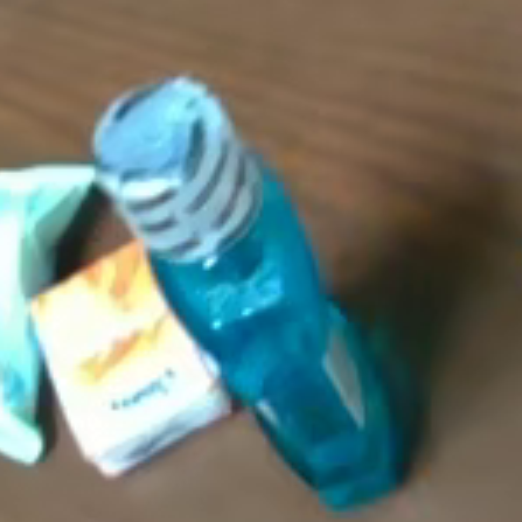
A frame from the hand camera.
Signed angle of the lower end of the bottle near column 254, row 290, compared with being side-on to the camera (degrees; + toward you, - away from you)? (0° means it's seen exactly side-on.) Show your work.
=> Ends: lower column 378, row 496; upper column 133, row 91
Axis, upper to lower (right, down, forward): (0.34, 0.60, 0.73)
Result: -50
